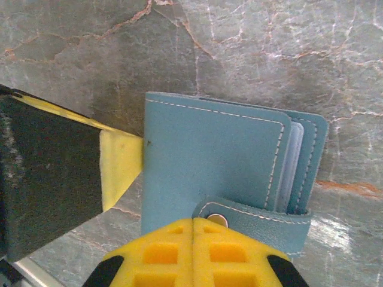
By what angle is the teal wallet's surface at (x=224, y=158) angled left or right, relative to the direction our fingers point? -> 26 degrees left
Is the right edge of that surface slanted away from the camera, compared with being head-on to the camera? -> No
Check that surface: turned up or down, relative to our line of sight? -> Down
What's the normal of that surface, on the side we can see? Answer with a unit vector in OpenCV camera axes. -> x=-0.44, y=0.16, z=-0.88
